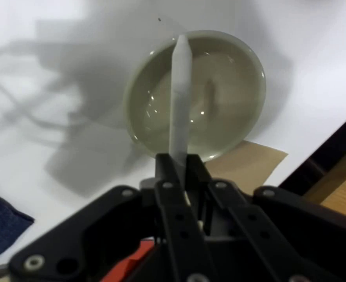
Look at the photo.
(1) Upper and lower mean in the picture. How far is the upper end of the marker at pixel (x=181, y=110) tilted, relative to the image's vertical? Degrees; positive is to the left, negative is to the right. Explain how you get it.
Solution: Ends: upper (x=184, y=34); lower (x=178, y=182)
Result: -2
